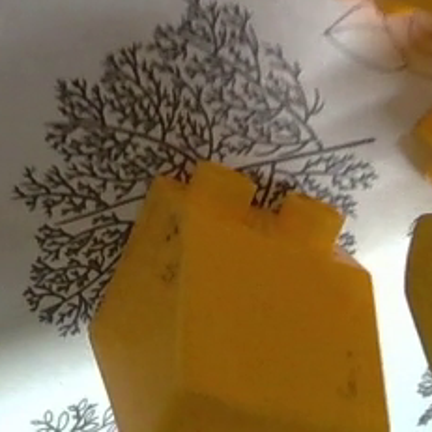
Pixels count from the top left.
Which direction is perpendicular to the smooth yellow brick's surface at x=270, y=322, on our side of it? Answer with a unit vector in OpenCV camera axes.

x=0.41, y=-0.49, z=-0.77

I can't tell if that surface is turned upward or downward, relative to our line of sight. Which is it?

upward

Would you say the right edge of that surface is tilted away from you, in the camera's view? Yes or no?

yes

